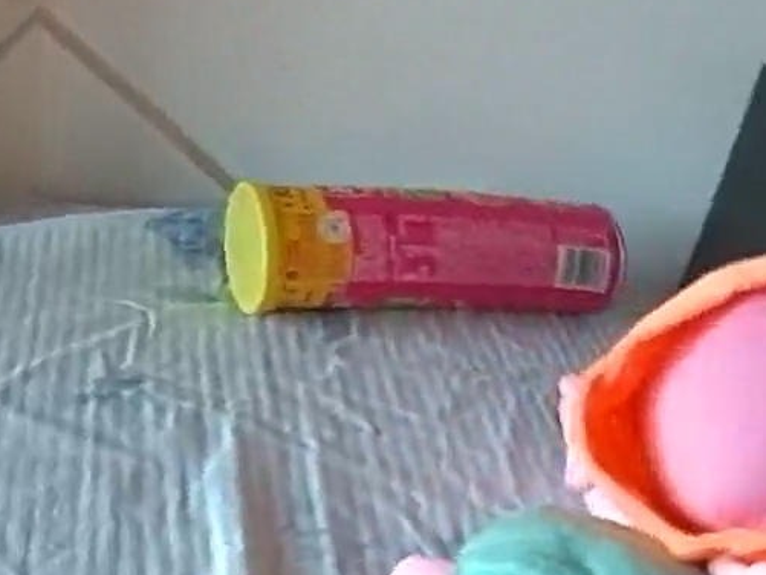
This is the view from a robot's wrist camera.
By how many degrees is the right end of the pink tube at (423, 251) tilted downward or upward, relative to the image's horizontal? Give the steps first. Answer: Ends: right (622, 270); left (222, 249)
Result: 3° downward
